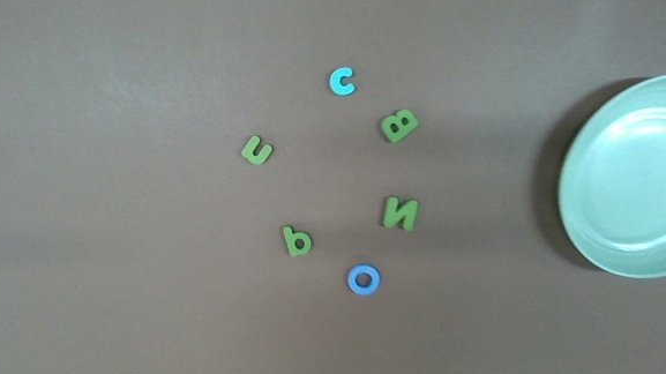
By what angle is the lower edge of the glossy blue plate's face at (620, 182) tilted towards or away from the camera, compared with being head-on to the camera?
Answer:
away by 12°
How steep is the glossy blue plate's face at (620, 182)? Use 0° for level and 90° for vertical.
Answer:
1°
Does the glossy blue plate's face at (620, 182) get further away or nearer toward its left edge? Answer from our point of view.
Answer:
nearer
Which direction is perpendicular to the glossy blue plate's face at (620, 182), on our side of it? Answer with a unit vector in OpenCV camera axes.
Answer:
(0.10, 0.15, -0.98)
